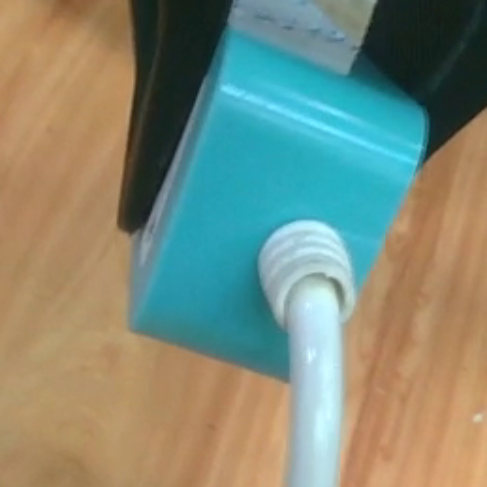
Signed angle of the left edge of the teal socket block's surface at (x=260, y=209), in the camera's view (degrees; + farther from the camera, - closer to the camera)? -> -3
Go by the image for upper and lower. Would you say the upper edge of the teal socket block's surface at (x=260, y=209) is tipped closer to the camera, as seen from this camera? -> Yes.
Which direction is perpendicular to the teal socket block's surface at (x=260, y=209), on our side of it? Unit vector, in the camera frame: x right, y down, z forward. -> x=0.03, y=0.31, z=-0.95
